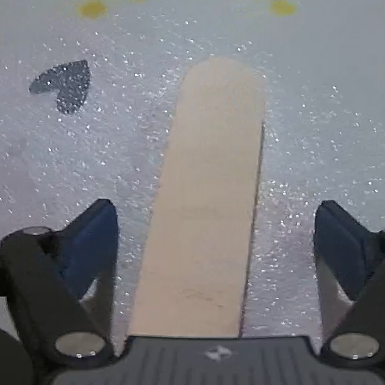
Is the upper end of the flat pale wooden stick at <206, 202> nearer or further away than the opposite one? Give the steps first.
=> Ends: upper <226, 57>; lower <186, 345>
Axis, lower to upper (right, down, forward): x=0.14, y=-0.89, z=0.43
Result: further away
